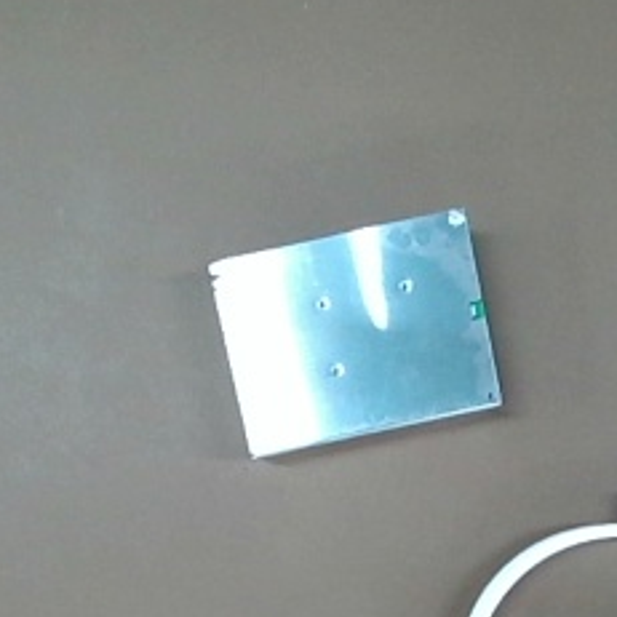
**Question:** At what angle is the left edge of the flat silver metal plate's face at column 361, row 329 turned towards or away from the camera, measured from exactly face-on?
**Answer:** away by 1 deg

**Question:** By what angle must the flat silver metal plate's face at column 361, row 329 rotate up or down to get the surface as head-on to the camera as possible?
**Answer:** turn it down by 7 deg

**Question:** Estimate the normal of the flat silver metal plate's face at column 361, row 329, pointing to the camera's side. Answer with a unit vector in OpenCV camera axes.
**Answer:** (-0.06, -0.14, -0.99)

